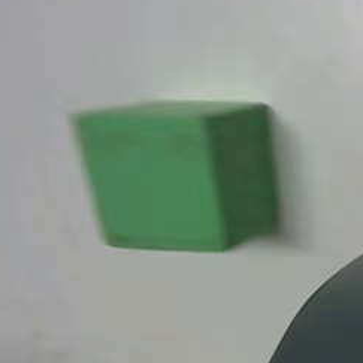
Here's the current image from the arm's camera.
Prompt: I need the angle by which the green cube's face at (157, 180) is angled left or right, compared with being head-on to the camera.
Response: 34° left.

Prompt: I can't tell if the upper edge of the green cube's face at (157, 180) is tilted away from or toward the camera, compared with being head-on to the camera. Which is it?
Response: Toward.

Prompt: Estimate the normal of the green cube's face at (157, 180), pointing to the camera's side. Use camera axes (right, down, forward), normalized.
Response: x=-0.52, y=0.20, z=-0.83

